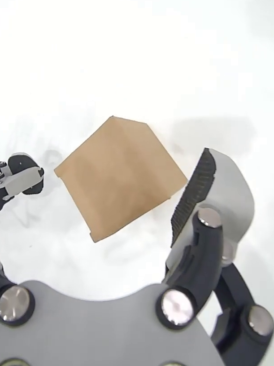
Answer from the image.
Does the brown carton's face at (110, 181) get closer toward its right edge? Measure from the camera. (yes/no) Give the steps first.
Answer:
Normal (right, down, forward): (-0.40, 0.11, -0.91)
Result: yes
